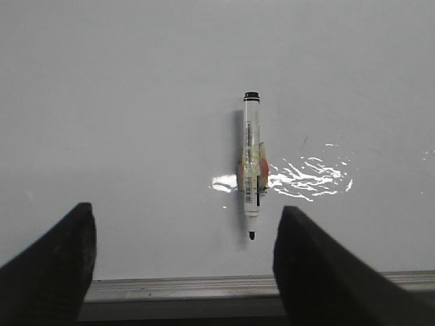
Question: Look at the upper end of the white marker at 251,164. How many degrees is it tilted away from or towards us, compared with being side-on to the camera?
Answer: 1° towards us.

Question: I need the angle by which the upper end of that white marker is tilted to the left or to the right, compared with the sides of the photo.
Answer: 0°.

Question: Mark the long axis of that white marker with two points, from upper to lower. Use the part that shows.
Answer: 252,92 and 251,239

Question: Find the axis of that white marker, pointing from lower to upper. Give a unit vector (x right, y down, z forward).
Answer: (0.02, -1.00, -0.01)

